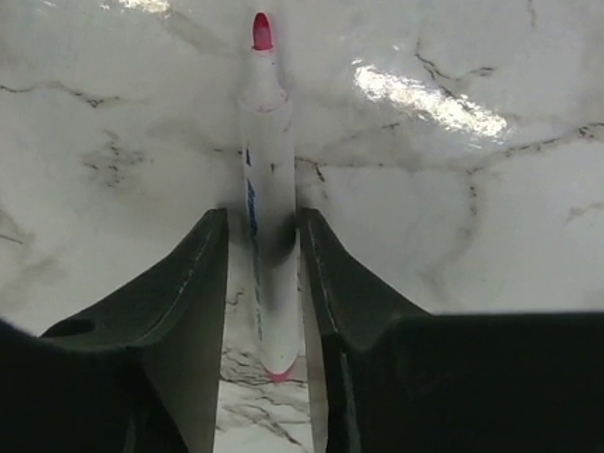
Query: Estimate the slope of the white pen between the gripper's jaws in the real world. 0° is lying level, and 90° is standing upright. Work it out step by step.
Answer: Ends: upper (260, 14); lower (281, 382)
Axis, lower to upper (right, down, forward): [-0.02, -0.83, -0.56]
Up: [0.04, 0.60, -0.80]
Result: 2 degrees
